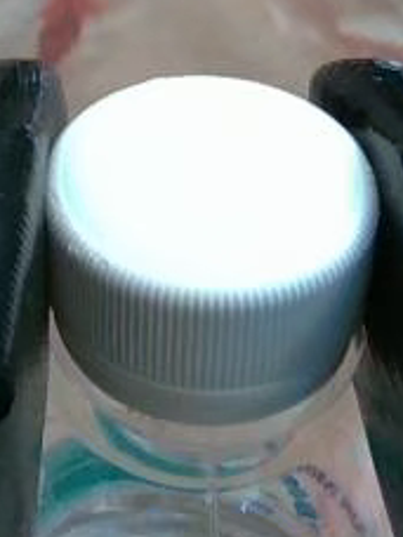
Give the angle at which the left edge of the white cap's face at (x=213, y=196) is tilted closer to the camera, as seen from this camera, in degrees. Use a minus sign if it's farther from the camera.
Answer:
0
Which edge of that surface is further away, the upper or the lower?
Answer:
upper
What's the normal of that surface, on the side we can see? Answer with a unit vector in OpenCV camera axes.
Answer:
[-0.01, -0.69, -0.72]
